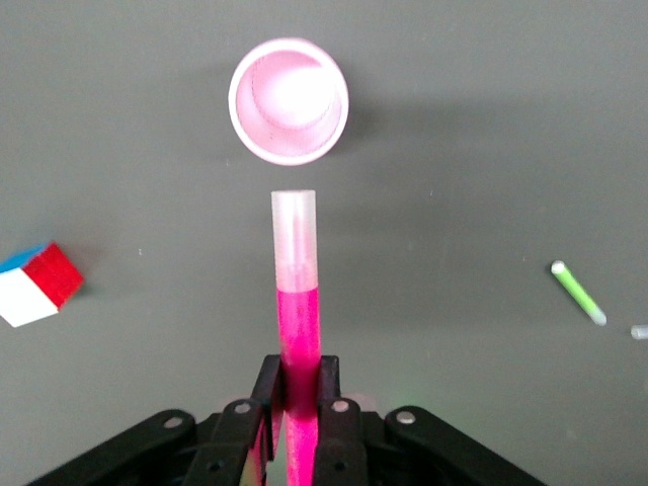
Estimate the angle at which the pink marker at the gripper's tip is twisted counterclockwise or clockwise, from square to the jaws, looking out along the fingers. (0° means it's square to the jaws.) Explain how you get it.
Ends: lower <304, 485>; upper <294, 191>
Axis, upper to lower (right, down, forward): [0.02, 0.99, 0.10]
Fingers: [0.01, -0.08, 1.00]
Result: 0°
